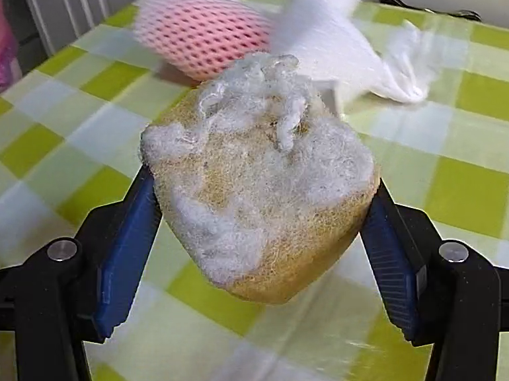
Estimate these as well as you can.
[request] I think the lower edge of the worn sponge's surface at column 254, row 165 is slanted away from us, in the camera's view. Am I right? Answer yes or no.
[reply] No
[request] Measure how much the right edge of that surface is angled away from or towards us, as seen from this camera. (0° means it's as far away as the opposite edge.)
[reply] Towards us by 4 degrees
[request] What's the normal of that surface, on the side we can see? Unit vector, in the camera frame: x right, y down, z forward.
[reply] x=-0.07, y=-0.30, z=-0.95
